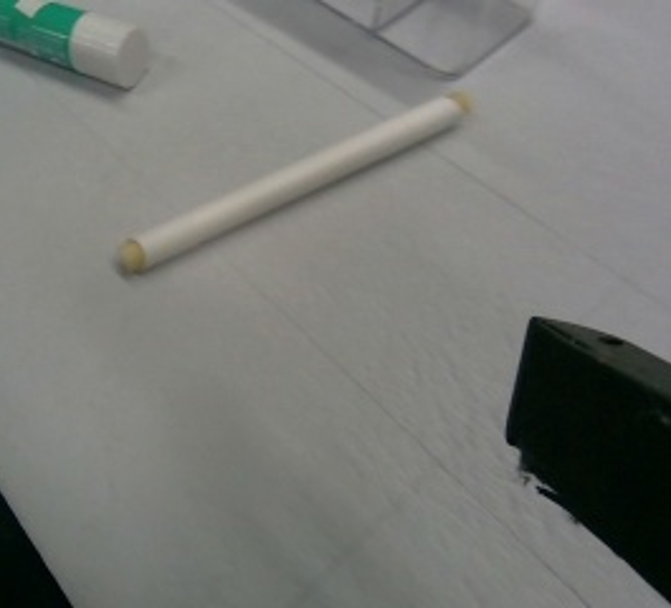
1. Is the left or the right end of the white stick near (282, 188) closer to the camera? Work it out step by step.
Ends: left (120, 262); right (469, 102)
Axis, right to left (right, down, forward): x=-0.83, y=0.43, z=-0.35
Result: Left
